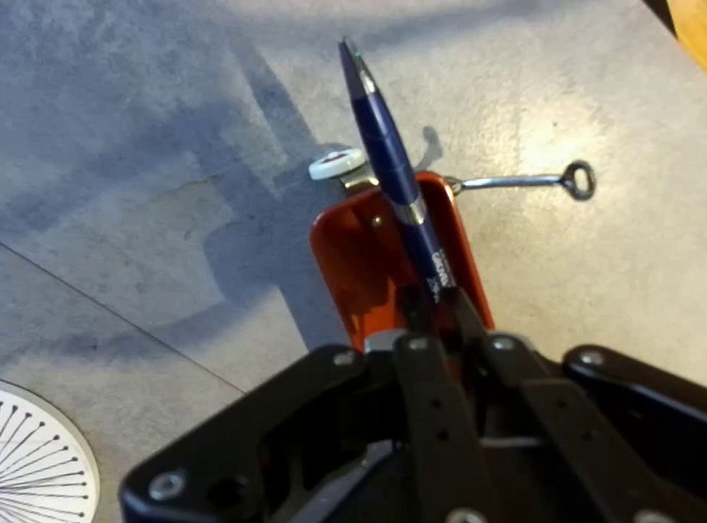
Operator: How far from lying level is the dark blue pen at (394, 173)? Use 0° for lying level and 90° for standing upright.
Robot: 10°
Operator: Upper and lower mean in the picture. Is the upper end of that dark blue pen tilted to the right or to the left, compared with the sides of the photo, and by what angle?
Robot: 21° left
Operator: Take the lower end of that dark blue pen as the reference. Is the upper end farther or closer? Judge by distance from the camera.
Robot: Closer
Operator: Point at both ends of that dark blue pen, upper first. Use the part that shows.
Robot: (341, 38) and (443, 299)
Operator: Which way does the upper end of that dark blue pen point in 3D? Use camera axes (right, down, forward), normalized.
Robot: x=-0.37, y=-0.80, z=-0.47
